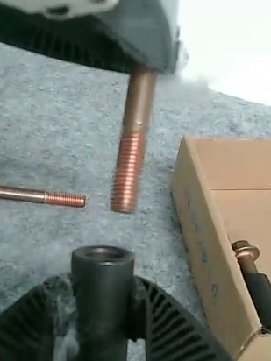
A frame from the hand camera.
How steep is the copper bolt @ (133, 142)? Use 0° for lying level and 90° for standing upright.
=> 45°
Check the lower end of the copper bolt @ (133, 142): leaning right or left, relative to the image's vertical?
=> Left
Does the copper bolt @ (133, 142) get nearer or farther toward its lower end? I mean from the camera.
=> Nearer
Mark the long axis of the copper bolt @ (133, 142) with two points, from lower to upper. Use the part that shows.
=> (122, 212) and (145, 66)
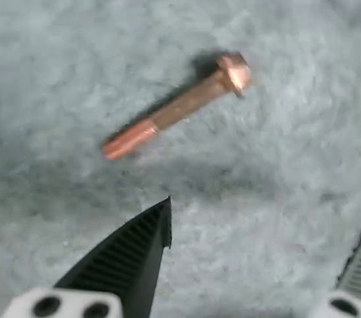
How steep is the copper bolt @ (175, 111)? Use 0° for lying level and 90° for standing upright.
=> 7°
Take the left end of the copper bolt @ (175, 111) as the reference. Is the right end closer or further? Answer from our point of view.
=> Closer
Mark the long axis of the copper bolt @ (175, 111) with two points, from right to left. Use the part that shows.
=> (247, 66) and (104, 155)
